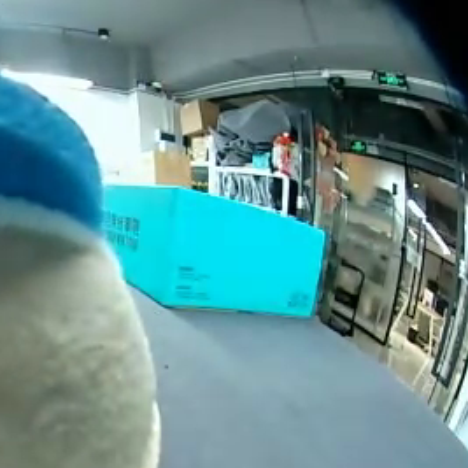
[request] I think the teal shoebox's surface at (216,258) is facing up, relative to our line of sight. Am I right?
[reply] No
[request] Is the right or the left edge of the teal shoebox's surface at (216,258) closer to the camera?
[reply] Left
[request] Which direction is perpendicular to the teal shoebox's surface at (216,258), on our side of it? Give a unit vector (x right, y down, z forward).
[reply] x=0.64, y=0.17, z=-0.75
